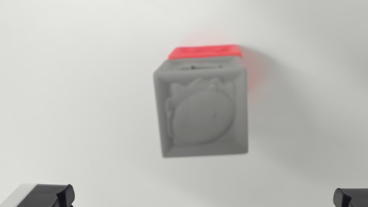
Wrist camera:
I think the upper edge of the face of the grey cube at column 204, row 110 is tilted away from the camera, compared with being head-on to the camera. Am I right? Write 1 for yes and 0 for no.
0
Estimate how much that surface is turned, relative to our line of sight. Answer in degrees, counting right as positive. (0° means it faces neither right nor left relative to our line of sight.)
-1
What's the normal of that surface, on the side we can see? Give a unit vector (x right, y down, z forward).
x=-0.09, y=0.22, z=-0.97
